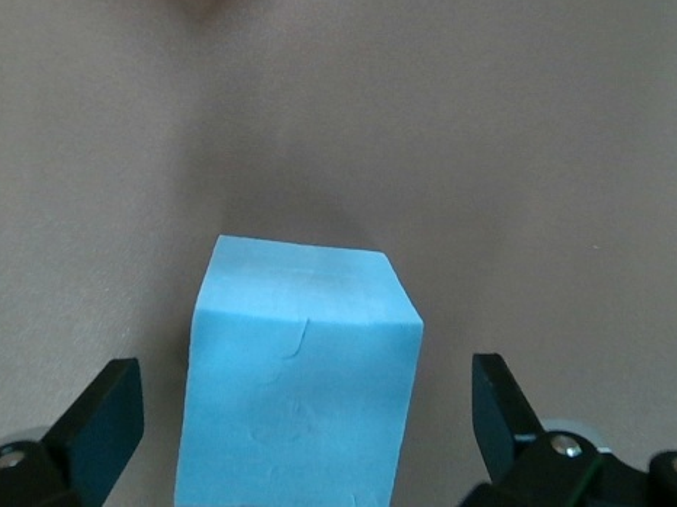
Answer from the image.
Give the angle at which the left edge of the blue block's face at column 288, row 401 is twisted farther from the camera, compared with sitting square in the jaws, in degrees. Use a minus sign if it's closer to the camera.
-7
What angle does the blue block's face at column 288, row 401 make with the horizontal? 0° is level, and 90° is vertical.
2°
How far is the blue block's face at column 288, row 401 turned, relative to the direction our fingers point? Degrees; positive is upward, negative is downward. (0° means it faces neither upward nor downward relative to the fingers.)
-3
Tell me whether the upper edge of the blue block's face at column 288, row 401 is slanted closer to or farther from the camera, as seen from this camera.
closer
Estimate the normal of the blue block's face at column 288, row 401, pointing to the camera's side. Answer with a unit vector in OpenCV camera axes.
x=0.13, y=0.31, z=-0.94
